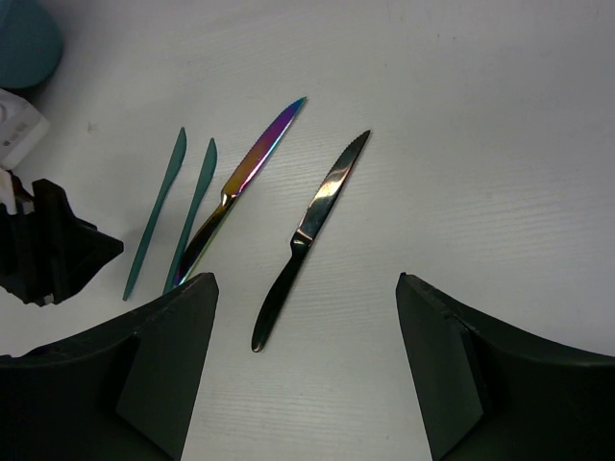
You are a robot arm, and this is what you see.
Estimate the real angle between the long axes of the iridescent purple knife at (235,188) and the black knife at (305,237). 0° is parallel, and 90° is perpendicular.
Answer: 10°
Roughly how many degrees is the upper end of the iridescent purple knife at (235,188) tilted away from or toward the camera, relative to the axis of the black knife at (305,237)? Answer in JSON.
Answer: {"direction": "toward", "degrees": 5}
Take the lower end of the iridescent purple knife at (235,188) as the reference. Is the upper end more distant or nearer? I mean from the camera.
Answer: Nearer
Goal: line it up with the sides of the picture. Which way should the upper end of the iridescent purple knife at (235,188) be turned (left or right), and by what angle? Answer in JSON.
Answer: {"turn": "left", "degrees": 34}
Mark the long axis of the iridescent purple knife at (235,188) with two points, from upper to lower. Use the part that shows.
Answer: (299,93) and (172,283)
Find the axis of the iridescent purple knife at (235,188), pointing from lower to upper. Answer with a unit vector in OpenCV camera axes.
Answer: (0.58, -0.80, -0.15)
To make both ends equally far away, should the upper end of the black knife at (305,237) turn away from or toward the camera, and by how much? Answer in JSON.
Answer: {"turn": "away", "degrees": 7}
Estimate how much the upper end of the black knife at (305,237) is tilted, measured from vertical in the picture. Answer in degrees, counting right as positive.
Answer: 27
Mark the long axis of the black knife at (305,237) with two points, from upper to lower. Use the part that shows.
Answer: (361,127) and (250,349)
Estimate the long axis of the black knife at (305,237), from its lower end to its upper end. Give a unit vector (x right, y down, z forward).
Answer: (0.44, -0.89, -0.09)
